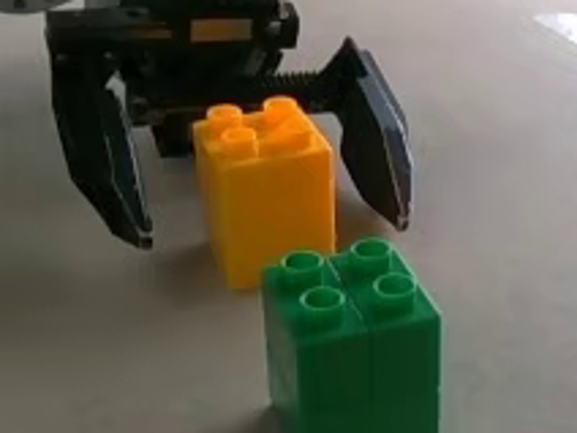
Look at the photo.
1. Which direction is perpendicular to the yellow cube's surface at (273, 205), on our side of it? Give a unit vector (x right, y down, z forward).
x=0.25, y=0.49, z=-0.83
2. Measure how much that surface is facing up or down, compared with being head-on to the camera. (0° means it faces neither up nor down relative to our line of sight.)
30° down
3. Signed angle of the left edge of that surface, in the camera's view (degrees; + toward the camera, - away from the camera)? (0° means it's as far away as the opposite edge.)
16
